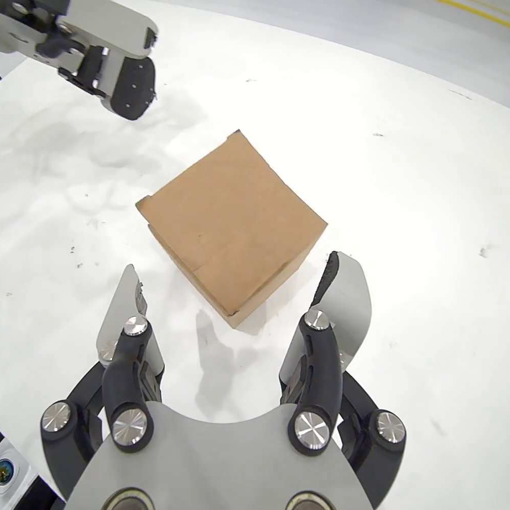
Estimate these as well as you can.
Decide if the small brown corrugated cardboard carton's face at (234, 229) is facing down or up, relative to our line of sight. up
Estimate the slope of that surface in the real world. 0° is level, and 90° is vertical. 10°
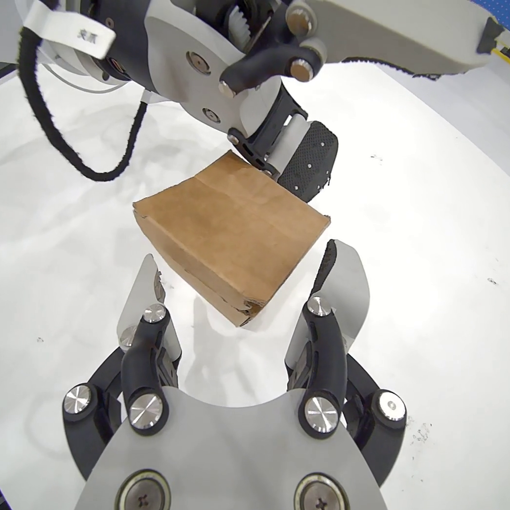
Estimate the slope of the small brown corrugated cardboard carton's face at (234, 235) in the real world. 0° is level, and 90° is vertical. 16°
